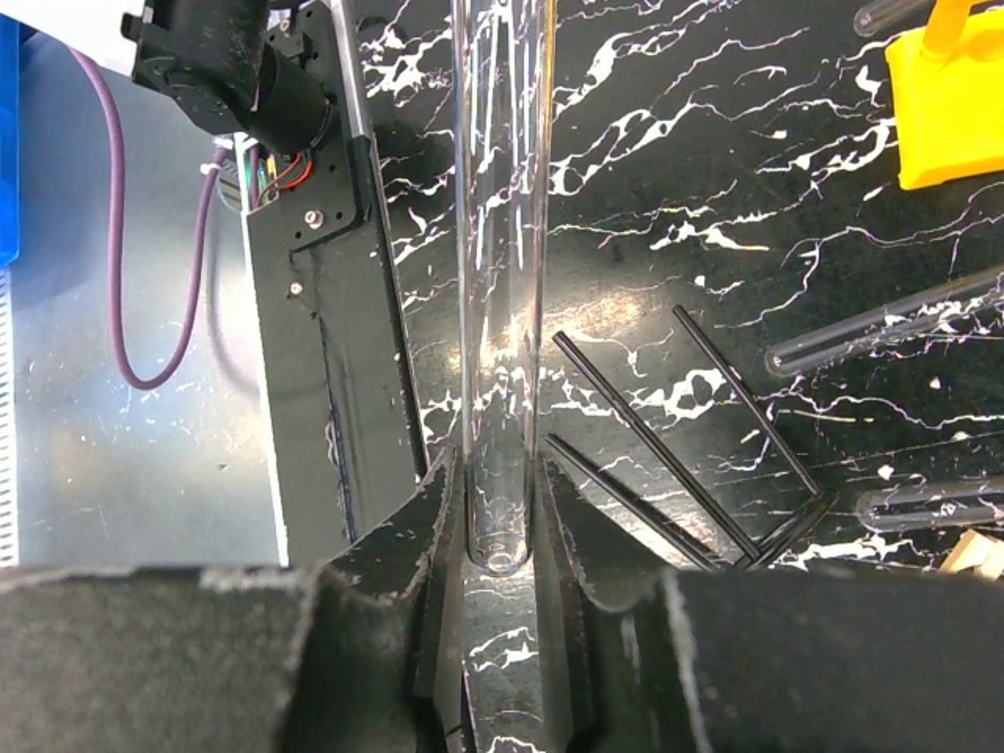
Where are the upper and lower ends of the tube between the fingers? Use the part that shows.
column 500, row 0 and column 502, row 574
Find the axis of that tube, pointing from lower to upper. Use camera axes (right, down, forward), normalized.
x=0.00, y=-0.93, z=-0.38
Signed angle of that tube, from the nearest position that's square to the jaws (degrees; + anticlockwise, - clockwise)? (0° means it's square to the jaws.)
-1
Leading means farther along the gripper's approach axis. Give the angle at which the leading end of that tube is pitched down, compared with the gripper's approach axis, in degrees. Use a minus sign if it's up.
-63
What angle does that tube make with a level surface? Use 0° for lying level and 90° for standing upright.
27 degrees
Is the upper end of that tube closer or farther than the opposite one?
closer
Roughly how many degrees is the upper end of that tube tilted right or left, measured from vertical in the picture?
0 degrees
